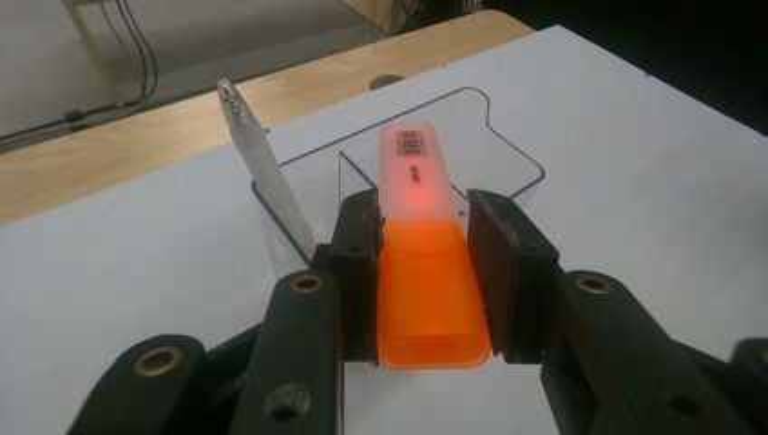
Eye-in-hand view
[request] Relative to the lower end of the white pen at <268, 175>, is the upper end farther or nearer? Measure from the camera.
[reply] Nearer
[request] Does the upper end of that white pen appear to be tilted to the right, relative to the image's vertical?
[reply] No
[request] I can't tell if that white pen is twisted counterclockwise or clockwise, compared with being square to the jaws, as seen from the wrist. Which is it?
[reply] Counterclockwise
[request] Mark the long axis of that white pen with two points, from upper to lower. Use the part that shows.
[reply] <220, 79> and <311, 262>
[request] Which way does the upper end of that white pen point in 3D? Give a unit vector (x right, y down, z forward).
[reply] [-0.30, -0.83, -0.46]
